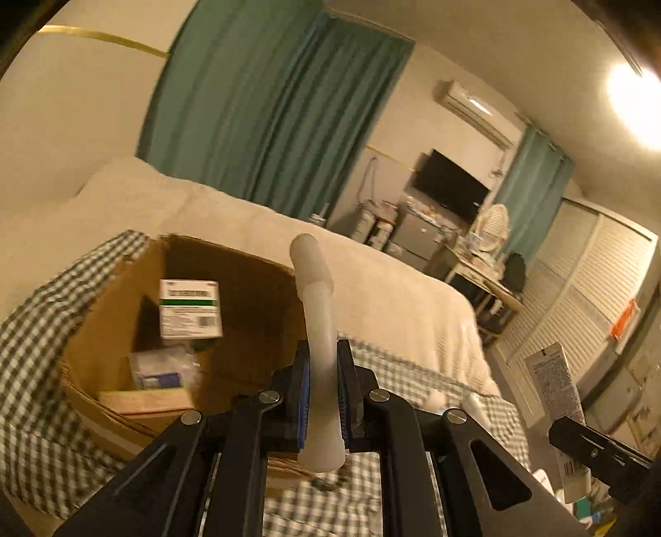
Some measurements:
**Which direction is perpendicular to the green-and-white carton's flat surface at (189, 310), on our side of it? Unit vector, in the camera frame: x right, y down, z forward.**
x=0.60, y=-0.42, z=-0.68

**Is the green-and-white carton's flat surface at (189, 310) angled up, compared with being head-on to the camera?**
Yes

